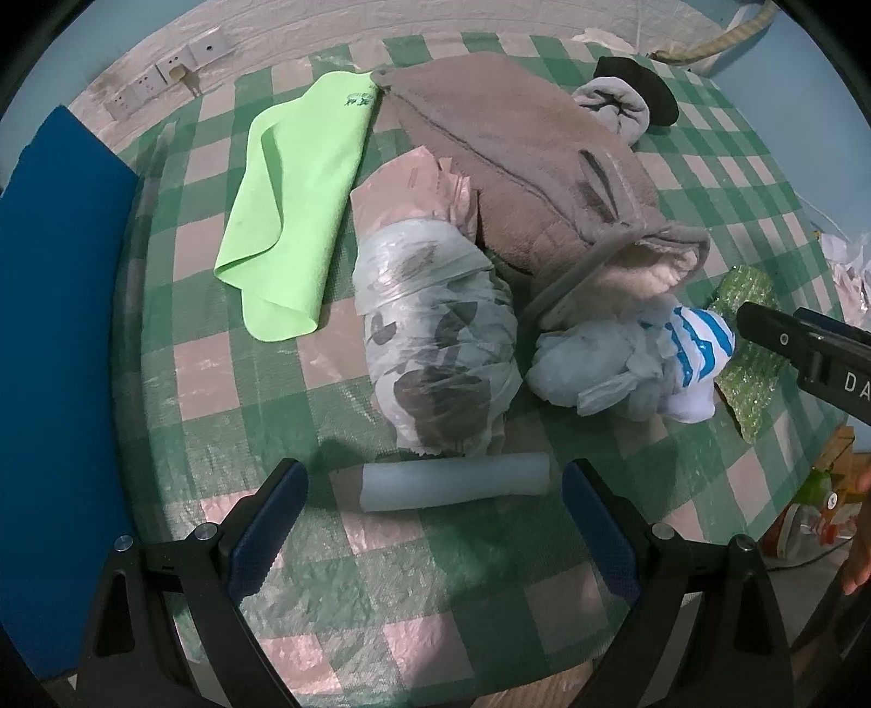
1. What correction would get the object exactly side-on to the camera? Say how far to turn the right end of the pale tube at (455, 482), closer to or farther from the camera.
turn it closer to the camera by 7 degrees
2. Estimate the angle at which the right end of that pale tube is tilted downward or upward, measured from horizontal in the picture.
upward by 7 degrees
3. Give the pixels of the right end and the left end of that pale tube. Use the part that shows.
(550, 467) and (359, 490)
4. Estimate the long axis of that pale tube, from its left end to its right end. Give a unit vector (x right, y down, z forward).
x=0.99, y=-0.08, z=0.09
